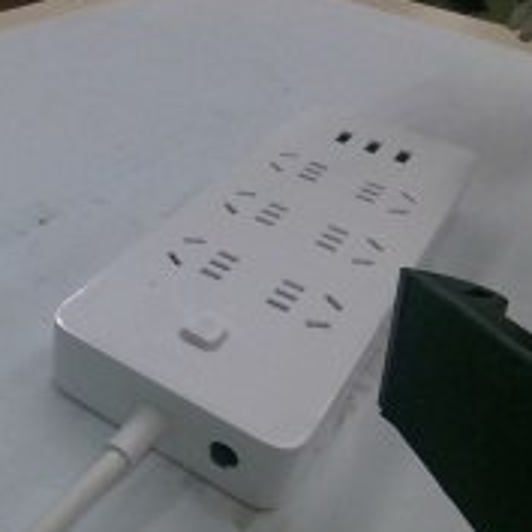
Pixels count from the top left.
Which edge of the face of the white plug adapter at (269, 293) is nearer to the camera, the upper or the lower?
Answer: Lower.
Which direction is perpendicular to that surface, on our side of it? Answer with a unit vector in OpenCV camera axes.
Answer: (0.20, -0.78, -0.59)
